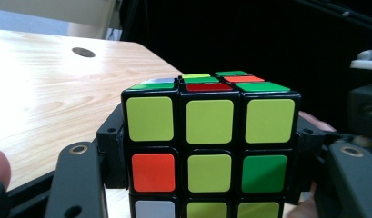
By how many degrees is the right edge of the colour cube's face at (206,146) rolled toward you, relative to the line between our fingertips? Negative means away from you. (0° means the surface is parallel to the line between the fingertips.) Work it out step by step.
Normal (right, down, forward): (-0.03, 0.25, -0.97)
Line between the fingertips: (1.00, 0.00, 0.04)
Result: 4
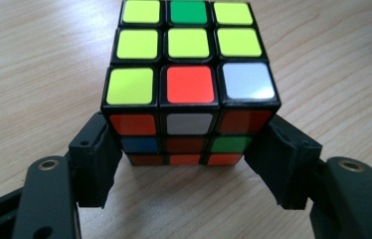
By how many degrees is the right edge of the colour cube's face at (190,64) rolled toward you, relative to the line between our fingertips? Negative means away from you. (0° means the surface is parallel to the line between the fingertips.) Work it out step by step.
Normal (right, down, forward): (0.06, -0.45, -0.89)
Line between the fingertips: (0.99, 0.00, 0.12)
Result: 3
